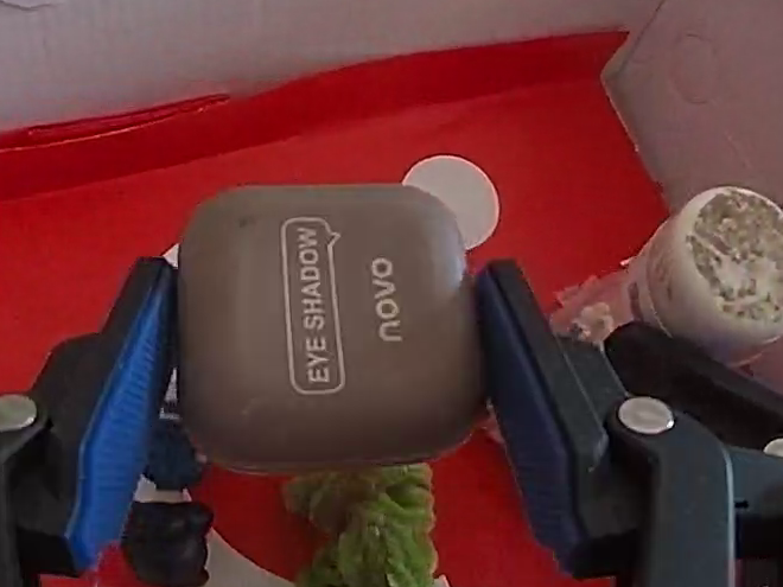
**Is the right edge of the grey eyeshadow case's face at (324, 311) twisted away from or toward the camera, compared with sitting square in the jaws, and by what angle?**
away by 3 deg

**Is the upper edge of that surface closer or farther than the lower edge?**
farther

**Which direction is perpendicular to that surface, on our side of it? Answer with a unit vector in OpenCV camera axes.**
(0.14, -0.39, -0.91)

